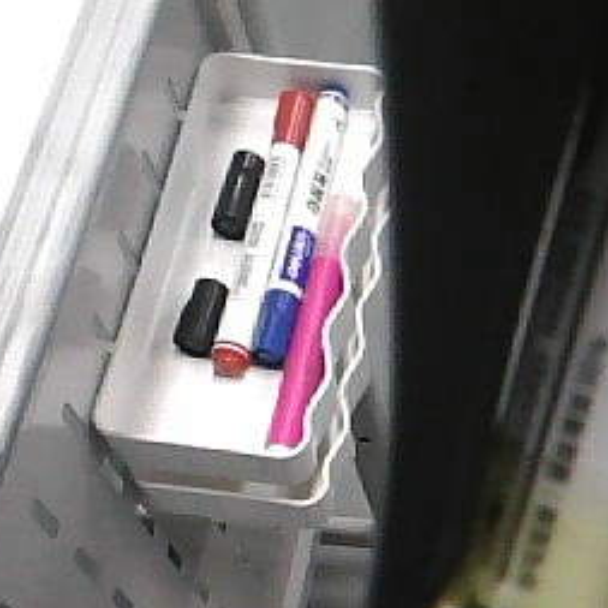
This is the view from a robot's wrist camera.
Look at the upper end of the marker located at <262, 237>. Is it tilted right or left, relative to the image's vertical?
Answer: Right.
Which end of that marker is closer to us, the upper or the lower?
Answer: The lower end.
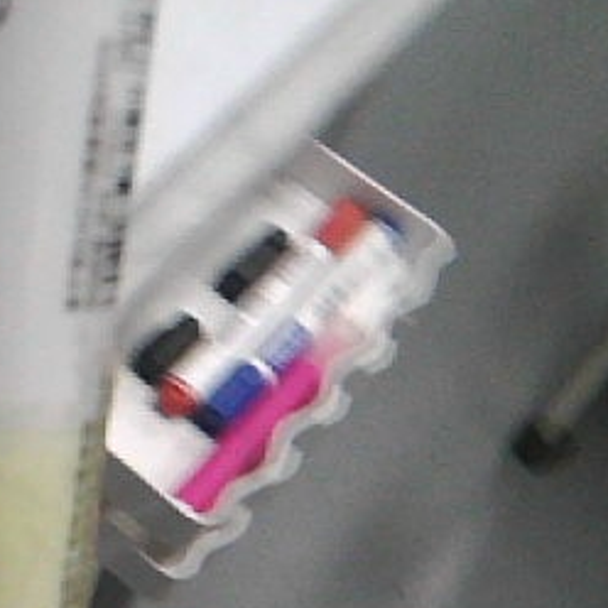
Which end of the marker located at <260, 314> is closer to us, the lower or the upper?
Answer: The lower end.
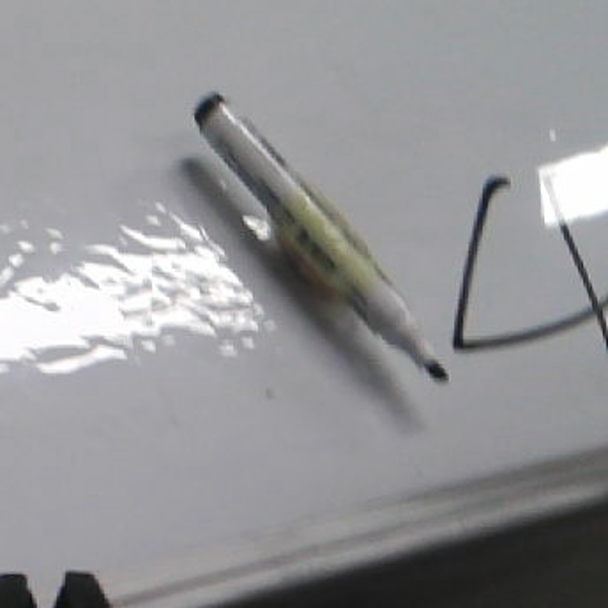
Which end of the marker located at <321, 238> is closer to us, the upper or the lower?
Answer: The lower end.
